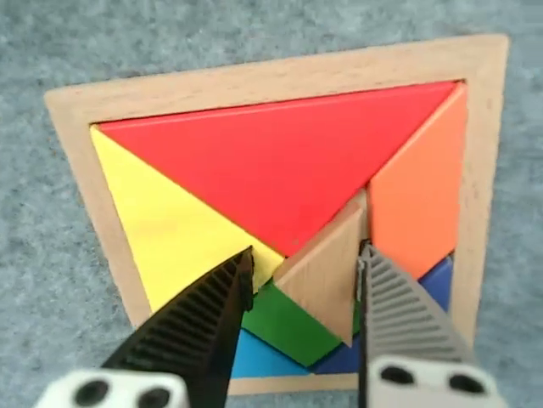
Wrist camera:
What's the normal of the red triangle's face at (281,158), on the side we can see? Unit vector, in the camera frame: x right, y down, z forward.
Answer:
x=-0.04, y=0.45, z=-0.89
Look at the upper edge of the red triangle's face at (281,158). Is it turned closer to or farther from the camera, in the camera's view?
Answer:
Closer to the camera.
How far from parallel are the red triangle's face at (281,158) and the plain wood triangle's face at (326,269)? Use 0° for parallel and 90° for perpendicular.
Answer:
4 degrees.
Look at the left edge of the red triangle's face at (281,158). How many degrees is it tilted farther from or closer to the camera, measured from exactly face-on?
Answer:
1 degree farther from the camera.
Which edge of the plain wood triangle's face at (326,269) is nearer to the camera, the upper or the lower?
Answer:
The upper edge.
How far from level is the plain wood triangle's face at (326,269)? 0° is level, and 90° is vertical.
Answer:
4 degrees.
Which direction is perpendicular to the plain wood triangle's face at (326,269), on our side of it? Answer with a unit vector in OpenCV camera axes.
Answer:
x=-0.03, y=0.38, z=-0.93
